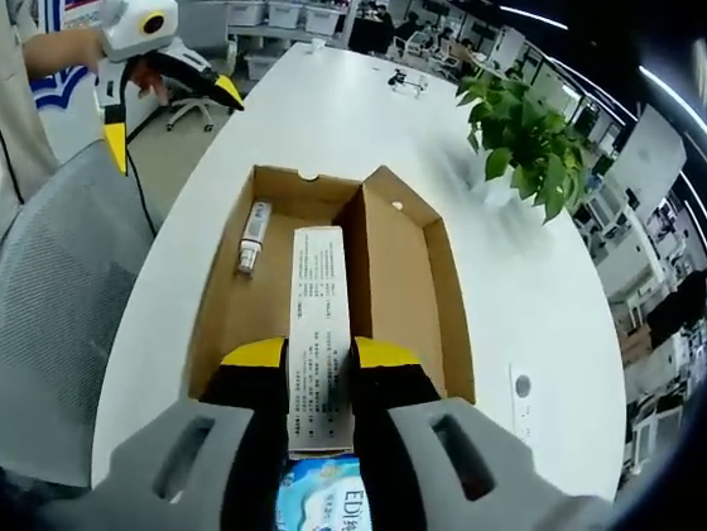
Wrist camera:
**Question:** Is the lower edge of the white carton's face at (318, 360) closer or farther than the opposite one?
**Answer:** Closer.

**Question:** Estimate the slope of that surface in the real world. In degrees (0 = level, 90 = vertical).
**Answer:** 12 degrees.

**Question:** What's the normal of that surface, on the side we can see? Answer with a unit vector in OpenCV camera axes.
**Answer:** (0.08, -0.57, -0.82)

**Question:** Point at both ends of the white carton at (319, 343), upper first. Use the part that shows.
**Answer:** (317, 227) and (323, 457)

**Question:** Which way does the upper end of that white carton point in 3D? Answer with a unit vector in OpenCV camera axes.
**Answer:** (-0.10, -0.82, 0.56)

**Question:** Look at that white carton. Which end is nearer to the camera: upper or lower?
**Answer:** Lower.

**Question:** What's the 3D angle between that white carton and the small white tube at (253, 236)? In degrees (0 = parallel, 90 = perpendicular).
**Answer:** 10 degrees.

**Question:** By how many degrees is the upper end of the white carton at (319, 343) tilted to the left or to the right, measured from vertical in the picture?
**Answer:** 2 degrees left.

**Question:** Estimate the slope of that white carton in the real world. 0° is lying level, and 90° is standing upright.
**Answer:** 3 degrees.

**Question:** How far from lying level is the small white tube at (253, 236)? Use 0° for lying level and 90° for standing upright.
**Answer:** 4 degrees.

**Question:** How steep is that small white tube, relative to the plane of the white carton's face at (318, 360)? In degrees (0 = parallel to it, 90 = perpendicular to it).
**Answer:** 7 degrees.

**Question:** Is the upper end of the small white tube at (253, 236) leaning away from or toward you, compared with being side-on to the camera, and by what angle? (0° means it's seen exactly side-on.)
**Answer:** 32 degrees away.

